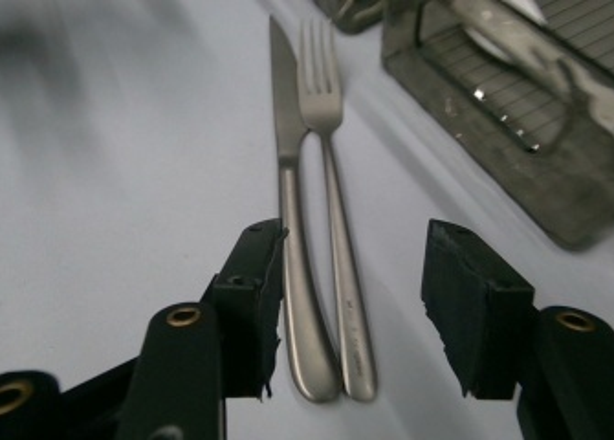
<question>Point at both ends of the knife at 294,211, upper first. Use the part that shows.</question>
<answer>280,16 and 308,403</answer>
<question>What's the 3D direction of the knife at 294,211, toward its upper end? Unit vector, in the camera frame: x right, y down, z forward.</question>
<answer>(-0.08, -0.87, 0.49)</answer>
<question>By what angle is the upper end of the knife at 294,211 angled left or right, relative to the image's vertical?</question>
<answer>4 deg left</answer>
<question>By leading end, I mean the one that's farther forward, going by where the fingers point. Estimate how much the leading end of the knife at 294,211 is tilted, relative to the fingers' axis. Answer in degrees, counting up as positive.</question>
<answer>43</answer>
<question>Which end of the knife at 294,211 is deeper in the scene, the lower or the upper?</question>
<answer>the upper end</answer>
